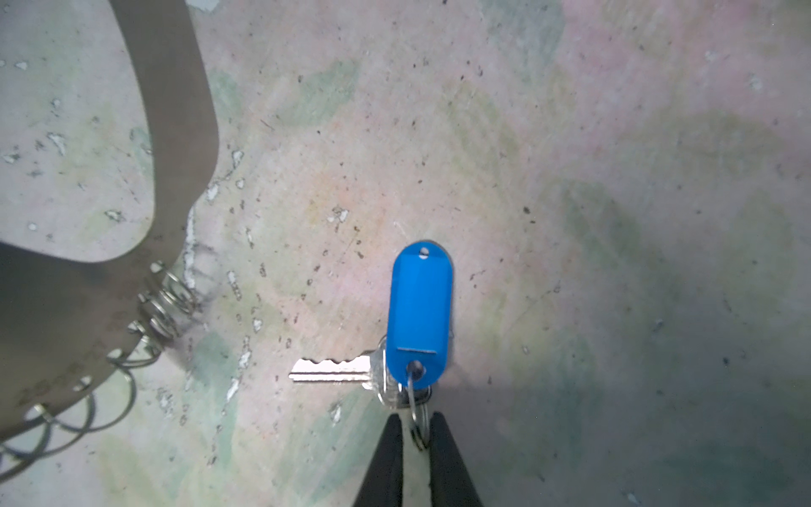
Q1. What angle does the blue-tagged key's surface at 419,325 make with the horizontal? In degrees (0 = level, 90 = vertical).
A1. 5 deg

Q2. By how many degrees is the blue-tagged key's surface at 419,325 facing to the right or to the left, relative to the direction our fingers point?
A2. Right by 1 deg

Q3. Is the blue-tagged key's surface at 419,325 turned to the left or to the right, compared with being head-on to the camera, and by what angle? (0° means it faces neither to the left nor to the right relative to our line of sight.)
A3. Right by 3 deg

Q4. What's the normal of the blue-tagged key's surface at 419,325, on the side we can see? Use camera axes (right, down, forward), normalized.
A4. [0.01, -0.10, -0.99]

